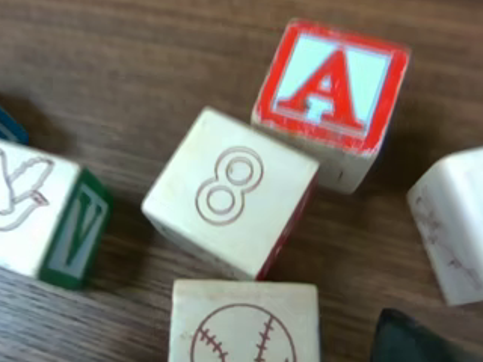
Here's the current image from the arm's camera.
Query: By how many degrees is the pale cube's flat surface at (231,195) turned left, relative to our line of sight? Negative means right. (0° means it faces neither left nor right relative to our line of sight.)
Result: 4
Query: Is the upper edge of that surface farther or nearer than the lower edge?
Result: Farther.
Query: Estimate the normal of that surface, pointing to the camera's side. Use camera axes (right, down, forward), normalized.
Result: x=-0.05, y=-0.27, z=-0.96
